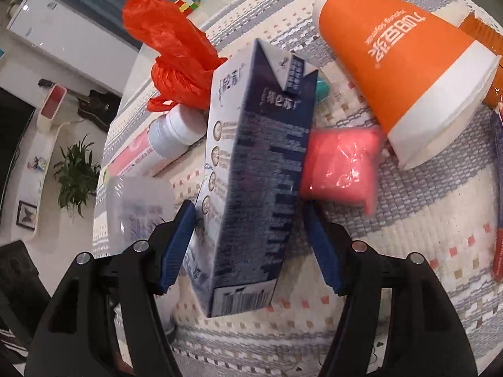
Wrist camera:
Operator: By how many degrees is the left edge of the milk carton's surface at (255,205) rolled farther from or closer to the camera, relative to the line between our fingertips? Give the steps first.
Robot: Normal (right, down, forward): x=0.39, y=0.23, z=-0.89
Line between the fingertips: x=1.00, y=0.00, z=0.00
Result: closer by 23 degrees
